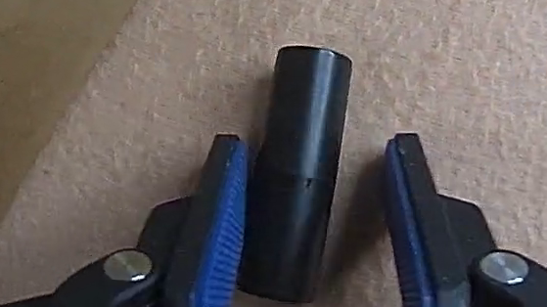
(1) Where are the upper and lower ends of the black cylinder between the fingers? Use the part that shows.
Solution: [314, 46] and [277, 300]
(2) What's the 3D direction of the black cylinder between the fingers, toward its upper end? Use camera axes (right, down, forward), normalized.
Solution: (0.15, -0.99, 0.08)
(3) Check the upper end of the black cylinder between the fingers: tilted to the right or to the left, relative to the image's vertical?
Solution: Right
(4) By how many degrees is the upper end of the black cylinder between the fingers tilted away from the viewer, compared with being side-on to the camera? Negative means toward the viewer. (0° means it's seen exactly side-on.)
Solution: 3
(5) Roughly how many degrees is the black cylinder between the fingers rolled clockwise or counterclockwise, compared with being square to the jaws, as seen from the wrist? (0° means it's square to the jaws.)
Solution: CW by 9°
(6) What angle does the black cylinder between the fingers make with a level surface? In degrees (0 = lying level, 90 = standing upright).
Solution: 1°
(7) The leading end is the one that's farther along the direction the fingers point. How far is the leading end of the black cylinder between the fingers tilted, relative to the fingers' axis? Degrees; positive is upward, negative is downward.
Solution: 55
